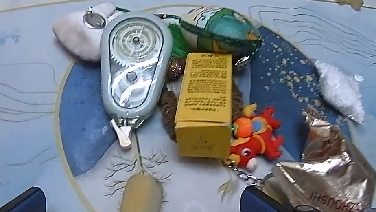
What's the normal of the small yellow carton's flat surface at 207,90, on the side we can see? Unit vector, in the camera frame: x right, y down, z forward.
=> [-0.09, -0.74, -0.67]
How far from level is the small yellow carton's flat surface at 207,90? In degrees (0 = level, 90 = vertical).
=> 22 degrees
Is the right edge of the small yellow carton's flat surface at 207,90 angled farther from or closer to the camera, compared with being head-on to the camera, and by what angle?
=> closer by 4 degrees
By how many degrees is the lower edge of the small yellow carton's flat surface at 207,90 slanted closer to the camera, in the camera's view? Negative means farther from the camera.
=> 51
